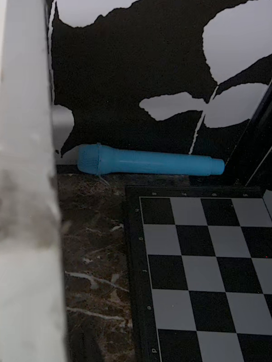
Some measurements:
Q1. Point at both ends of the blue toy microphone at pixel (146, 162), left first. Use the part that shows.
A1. (77, 158) and (224, 167)

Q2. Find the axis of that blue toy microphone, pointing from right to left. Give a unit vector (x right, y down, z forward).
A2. x=-0.95, y=-0.05, z=-0.30

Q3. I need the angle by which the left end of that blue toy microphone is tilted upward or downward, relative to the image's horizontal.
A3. 4° upward

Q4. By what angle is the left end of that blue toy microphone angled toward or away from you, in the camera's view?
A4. 20° toward me

